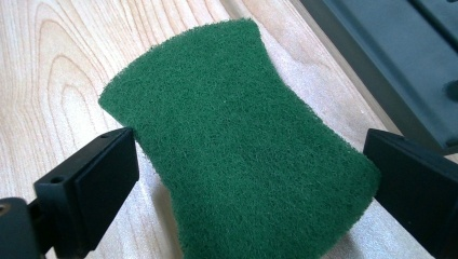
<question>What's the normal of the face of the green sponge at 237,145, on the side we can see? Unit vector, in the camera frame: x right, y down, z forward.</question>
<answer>(-0.08, -0.29, -0.95)</answer>
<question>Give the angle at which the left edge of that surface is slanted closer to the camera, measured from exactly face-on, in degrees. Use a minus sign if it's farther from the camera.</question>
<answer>-3</answer>
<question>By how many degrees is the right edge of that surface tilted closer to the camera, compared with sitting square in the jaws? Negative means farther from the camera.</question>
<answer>5</answer>
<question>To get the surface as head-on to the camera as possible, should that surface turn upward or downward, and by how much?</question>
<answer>Turn it 13 degrees down.</answer>
